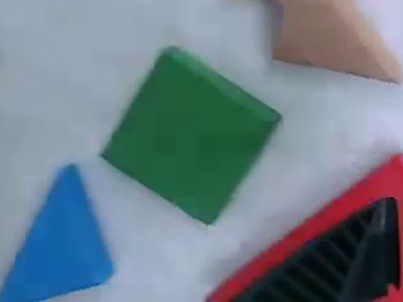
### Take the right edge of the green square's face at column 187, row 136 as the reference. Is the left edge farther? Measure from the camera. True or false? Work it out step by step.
Normal (right, down, forward): (-0.29, 0.28, -0.91)
Result: true

